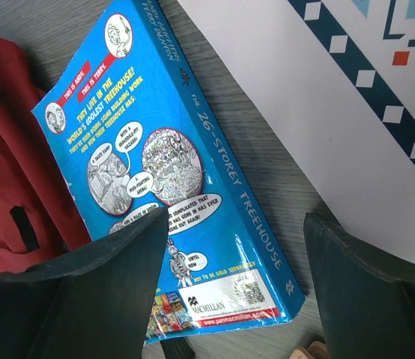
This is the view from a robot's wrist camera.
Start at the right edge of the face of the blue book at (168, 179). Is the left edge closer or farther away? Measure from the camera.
Farther away
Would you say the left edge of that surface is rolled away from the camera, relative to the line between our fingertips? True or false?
True
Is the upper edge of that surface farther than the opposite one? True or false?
False
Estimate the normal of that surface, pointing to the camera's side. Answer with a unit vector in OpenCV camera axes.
[-0.59, 0.24, -0.77]
